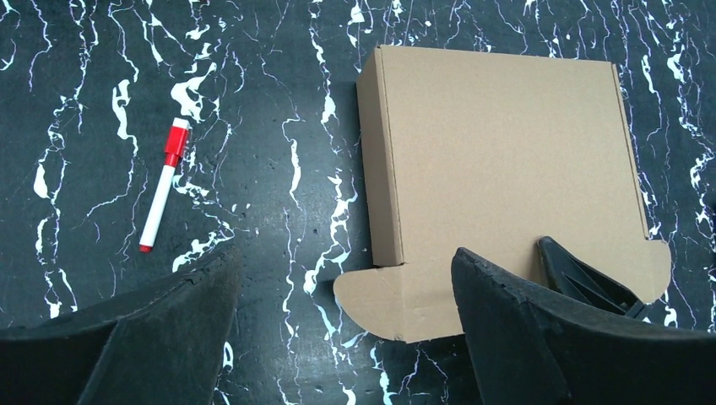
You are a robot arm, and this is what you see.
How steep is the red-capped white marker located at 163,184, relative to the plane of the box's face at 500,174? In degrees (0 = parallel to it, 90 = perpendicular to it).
4 degrees.
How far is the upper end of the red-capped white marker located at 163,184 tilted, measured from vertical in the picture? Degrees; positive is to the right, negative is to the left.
16
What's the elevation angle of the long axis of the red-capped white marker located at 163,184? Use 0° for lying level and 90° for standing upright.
3 degrees.
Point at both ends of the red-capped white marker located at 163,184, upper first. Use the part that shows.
183,119 and 144,252
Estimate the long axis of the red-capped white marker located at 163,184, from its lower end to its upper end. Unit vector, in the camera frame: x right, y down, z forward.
[0.21, -0.97, 0.16]
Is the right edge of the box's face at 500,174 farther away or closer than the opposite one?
Farther away.
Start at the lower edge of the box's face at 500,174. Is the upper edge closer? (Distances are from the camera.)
No.
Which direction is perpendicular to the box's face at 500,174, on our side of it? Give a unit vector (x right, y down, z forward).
[0.26, -0.16, -0.95]
